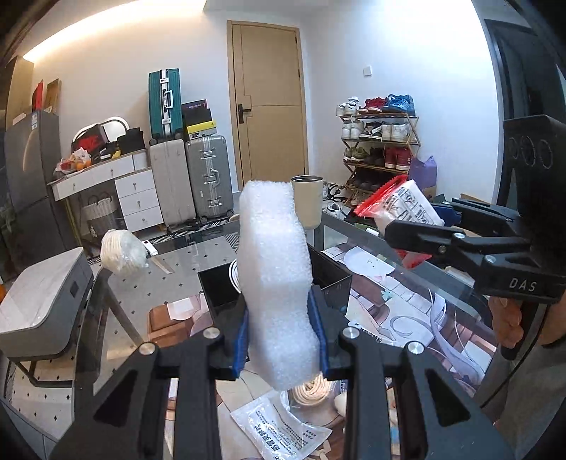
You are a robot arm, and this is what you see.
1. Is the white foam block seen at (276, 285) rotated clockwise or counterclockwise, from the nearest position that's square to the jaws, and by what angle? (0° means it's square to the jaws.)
9° CCW
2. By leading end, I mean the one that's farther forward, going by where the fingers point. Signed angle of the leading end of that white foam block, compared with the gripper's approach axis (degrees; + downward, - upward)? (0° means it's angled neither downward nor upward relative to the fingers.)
-59
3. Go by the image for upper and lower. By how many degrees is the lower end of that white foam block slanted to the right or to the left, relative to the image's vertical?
8° right
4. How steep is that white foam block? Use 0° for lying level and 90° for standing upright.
50°
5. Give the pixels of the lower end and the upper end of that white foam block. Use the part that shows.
(291, 389) and (262, 179)
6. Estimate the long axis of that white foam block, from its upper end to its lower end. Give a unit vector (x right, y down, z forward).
x=0.14, y=0.95, z=-0.28
